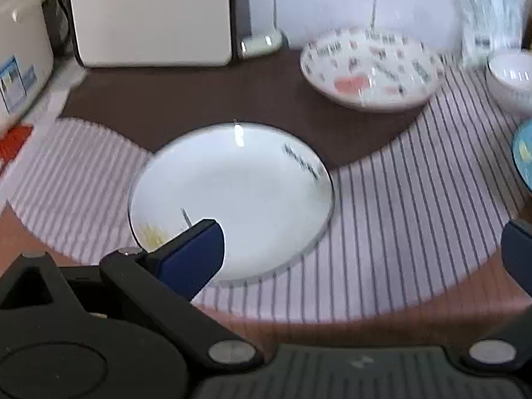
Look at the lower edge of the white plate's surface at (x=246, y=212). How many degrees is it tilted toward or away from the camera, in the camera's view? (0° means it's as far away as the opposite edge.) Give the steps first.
Normal (right, down, forward): [-0.06, -0.64, -0.76]
Result: 39° toward the camera
